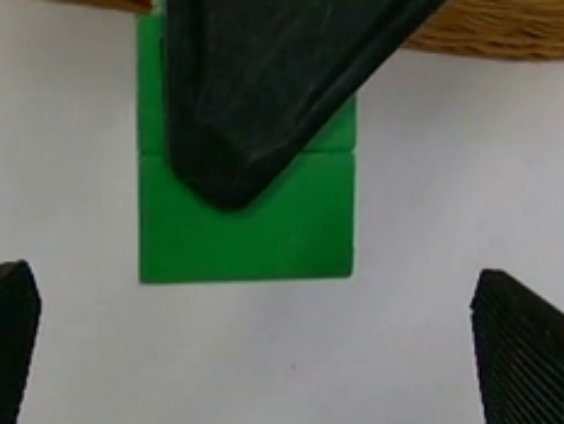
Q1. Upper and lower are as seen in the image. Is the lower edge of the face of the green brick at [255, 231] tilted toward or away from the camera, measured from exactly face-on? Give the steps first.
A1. Normal (right, down, forward): (0.16, 0.22, -0.96)
Result: Away.

